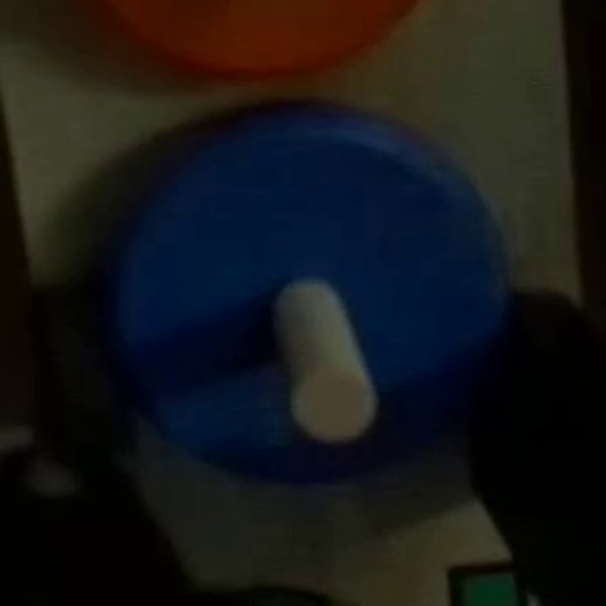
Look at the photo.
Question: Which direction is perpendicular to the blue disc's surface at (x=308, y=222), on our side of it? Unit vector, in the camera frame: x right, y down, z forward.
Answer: [0.12, 0.36, -0.92]

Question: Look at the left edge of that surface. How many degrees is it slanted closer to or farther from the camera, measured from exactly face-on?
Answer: closer by 7 degrees

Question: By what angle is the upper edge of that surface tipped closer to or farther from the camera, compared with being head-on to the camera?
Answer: closer by 19 degrees

